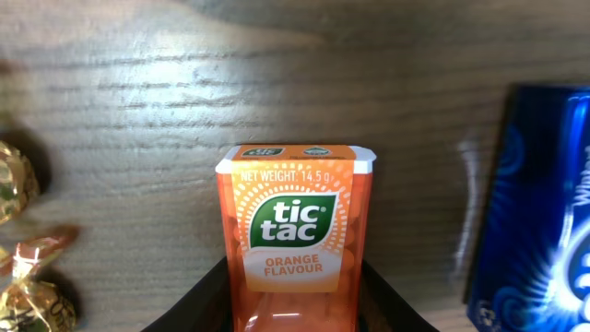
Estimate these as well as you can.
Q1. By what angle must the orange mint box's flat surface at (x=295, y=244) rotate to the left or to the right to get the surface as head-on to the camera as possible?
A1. Turn it 2° to the left

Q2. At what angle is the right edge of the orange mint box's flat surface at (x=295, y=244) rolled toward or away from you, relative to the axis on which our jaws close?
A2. 5° away from me

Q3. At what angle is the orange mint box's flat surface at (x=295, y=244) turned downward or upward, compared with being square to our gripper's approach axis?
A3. 13° upward

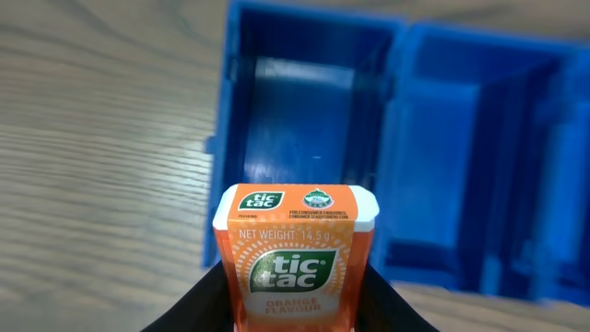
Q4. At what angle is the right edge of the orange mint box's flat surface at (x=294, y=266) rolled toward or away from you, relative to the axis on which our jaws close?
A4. 3° away from me

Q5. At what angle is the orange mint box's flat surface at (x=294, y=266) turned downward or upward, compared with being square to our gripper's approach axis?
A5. 0°

